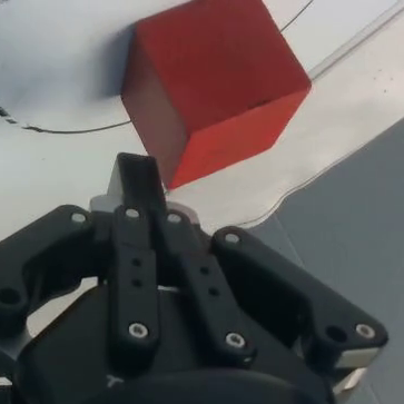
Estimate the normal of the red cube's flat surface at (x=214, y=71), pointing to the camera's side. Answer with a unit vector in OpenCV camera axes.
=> x=0.13, y=-0.40, z=-0.91
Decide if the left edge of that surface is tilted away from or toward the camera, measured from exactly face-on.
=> Toward the camera
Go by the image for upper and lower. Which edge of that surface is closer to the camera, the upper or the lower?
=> The lower edge
